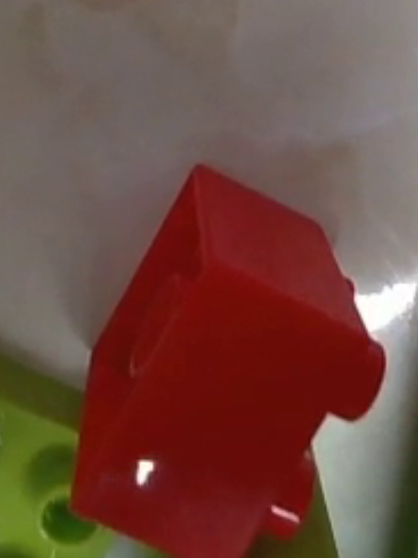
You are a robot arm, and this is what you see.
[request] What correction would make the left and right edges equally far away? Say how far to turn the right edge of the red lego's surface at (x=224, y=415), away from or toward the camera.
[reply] turn it toward the camera by 5 degrees
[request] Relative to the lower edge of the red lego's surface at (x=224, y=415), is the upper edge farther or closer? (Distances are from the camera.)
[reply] closer
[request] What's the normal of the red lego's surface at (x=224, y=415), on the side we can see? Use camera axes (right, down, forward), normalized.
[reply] (0.05, 0.43, -0.90)
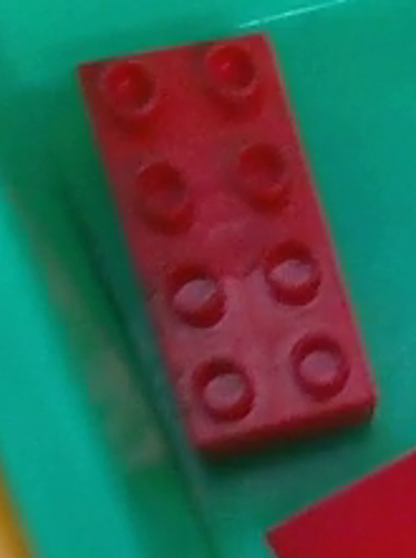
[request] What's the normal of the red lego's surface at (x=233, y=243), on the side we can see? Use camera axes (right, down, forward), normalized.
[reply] (-0.07, -0.32, -0.95)
